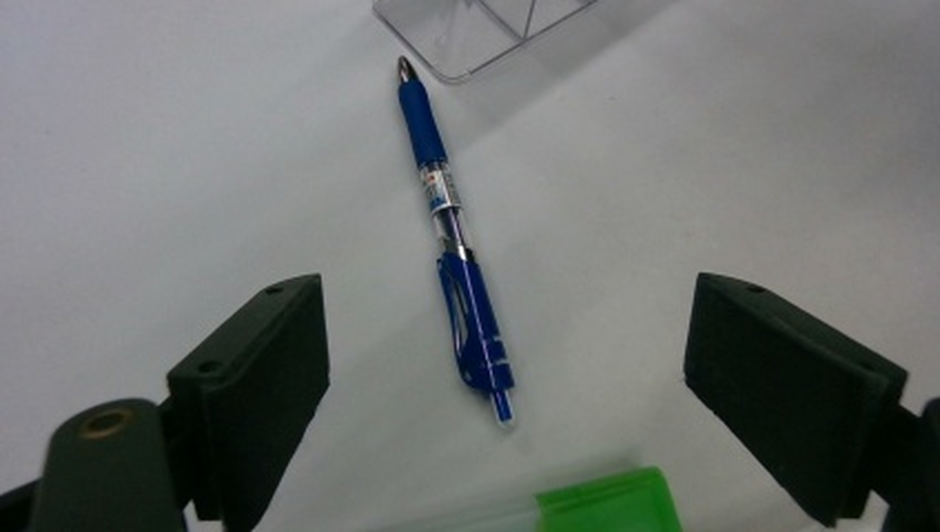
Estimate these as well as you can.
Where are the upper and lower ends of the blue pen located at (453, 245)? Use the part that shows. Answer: (404, 57) and (500, 427)
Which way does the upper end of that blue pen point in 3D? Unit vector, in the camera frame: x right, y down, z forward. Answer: (-0.24, -0.92, 0.32)
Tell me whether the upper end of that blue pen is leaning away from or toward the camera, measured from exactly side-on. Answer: away
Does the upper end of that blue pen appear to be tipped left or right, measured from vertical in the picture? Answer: left
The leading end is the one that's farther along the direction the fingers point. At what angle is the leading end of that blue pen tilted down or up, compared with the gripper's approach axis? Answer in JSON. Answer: {"direction": "up", "degrees": 54}
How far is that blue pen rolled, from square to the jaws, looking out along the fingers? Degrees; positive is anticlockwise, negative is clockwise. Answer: 17
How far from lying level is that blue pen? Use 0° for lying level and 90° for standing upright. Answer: 2 deg
